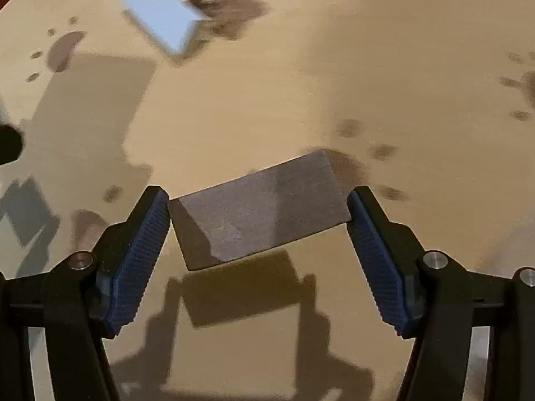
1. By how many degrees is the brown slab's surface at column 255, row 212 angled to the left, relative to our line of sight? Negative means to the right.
5
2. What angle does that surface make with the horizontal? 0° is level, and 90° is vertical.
3°.
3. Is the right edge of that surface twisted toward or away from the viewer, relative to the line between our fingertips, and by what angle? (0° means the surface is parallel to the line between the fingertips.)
4° toward the viewer.
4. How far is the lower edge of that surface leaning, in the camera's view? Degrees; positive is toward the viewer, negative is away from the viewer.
8
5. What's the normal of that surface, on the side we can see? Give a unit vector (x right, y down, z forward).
[-0.05, -0.17, -0.98]
